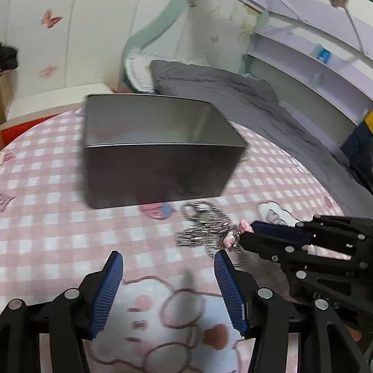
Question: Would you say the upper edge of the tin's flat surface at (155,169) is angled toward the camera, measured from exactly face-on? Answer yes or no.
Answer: Yes.

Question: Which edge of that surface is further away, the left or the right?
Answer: Right.

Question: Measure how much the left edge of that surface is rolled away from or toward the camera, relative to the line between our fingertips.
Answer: 17 degrees toward.

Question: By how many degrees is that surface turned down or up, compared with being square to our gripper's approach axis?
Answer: 38 degrees down.

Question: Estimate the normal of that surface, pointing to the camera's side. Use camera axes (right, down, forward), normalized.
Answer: [0.34, 0.73, -0.60]

